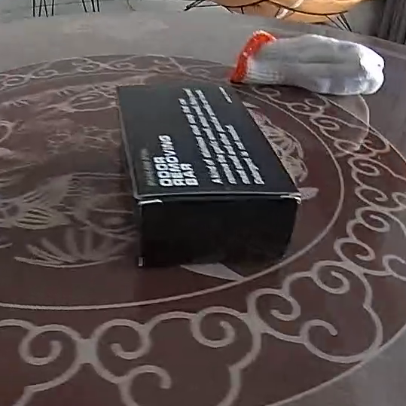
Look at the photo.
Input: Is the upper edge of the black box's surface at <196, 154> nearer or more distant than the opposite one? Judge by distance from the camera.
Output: more distant
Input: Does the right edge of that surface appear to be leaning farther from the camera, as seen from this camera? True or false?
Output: true
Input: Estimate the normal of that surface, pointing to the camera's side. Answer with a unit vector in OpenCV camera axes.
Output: (0.09, -0.80, -0.60)
